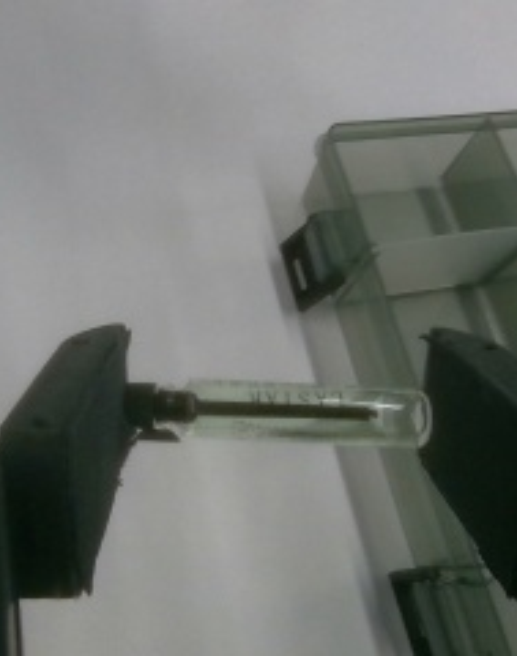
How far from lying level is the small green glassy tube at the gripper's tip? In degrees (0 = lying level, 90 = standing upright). 12°
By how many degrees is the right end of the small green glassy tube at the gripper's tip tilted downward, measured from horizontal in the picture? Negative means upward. 2
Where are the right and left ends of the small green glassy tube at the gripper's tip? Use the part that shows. (430, 420) and (126, 407)
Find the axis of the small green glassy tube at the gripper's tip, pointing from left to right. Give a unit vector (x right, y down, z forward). [1.00, 0.03, -0.02]
